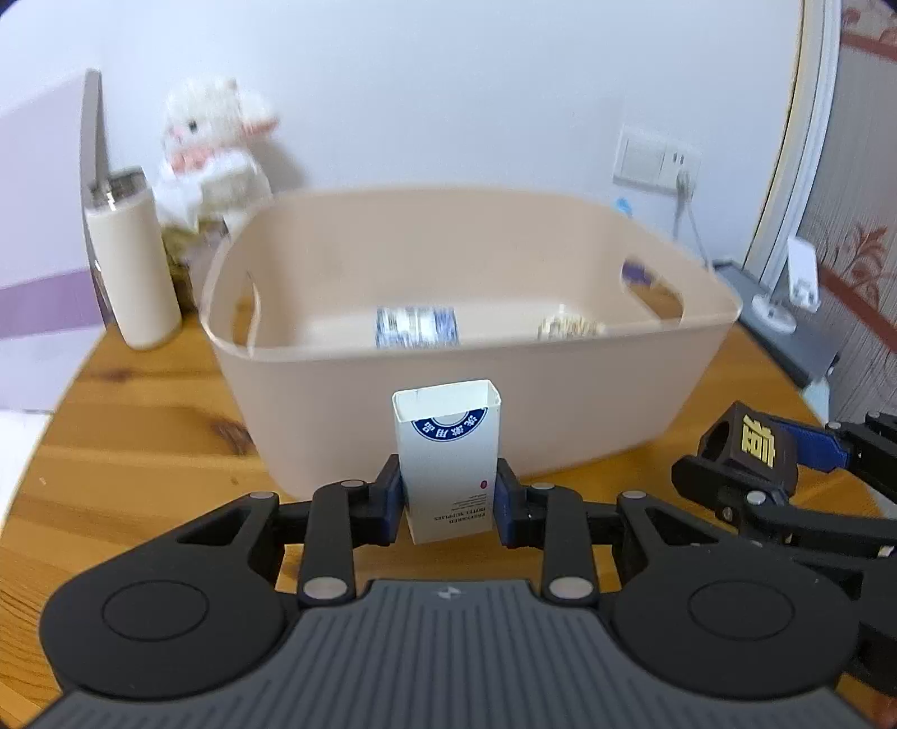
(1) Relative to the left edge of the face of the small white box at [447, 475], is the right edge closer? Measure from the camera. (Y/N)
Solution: N
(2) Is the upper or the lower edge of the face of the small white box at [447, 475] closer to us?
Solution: the upper edge
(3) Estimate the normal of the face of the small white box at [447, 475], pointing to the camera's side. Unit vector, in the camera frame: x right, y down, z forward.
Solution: [0.18, 0.49, -0.85]
